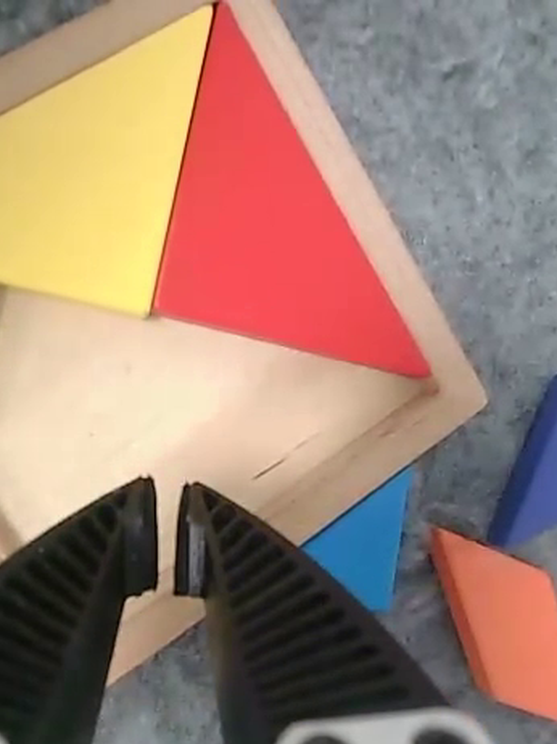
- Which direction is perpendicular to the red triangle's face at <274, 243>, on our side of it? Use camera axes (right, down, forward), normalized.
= x=0.36, y=-0.01, z=-0.93
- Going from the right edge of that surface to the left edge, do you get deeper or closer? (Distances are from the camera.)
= Closer.
